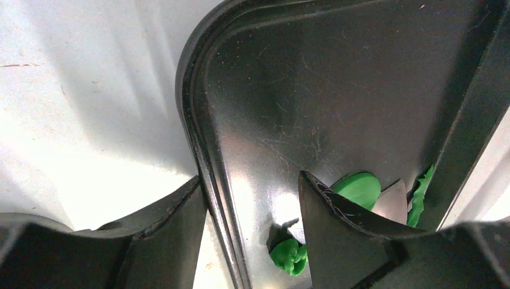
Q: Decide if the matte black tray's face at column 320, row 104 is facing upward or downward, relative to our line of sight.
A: Downward.
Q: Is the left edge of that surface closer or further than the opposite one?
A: Closer.
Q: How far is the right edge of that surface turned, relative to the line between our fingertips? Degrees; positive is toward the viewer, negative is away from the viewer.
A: -24
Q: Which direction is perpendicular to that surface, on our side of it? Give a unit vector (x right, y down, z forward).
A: [0.40, 0.51, -0.76]
